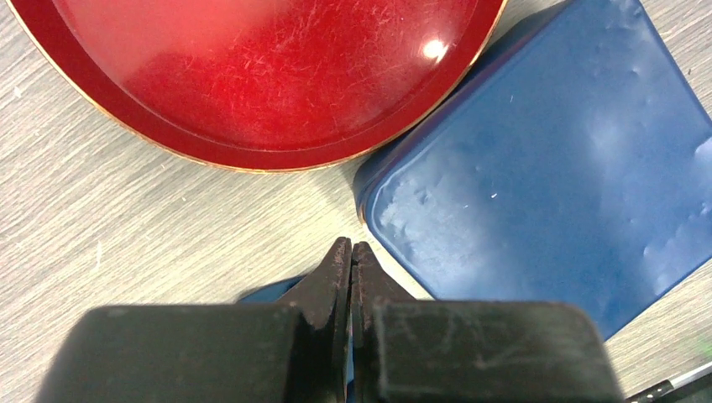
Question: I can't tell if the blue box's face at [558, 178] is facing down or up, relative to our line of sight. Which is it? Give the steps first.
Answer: Normal (right, down, forward): (0.07, 0.26, -0.96)
Result: Down.

